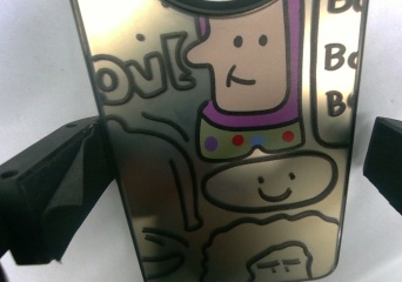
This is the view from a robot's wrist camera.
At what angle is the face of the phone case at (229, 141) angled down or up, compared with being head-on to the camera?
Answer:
20° down.
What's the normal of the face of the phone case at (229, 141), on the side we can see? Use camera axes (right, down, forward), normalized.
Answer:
[-0.04, 0.35, -0.94]
